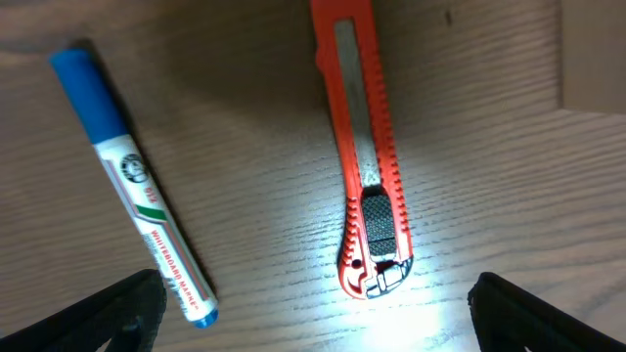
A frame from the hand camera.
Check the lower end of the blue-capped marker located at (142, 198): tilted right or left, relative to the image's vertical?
Right.
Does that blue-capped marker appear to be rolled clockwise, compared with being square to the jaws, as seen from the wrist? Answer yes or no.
No.
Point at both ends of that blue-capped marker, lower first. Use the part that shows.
(209, 325) and (65, 50)
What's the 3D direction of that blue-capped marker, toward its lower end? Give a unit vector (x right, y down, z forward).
(0.35, 0.91, 0.22)
